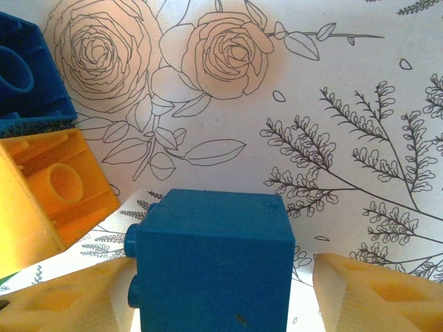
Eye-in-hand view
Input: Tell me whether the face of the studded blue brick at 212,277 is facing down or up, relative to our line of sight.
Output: Down
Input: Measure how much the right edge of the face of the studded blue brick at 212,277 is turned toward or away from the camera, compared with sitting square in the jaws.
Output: Toward by 4°
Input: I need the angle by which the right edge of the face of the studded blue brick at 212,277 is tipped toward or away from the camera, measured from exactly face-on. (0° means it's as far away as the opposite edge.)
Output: Toward by 7°
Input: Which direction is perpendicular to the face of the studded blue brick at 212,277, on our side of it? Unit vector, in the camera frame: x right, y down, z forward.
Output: [-0.08, 0.22, -0.97]
